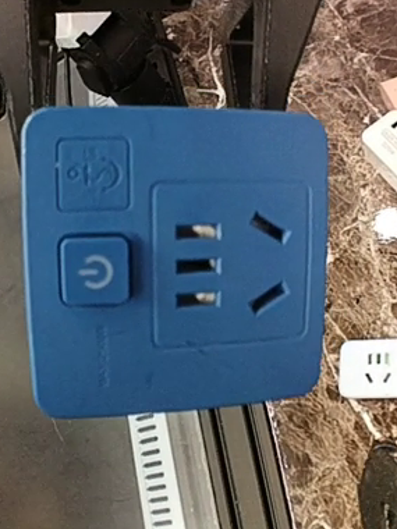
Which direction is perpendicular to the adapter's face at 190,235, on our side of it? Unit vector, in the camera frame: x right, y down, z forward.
(0.24, 0.13, -0.96)
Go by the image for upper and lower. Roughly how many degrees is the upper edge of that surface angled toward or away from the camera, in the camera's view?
4° toward.
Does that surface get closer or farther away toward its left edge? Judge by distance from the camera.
Closer.
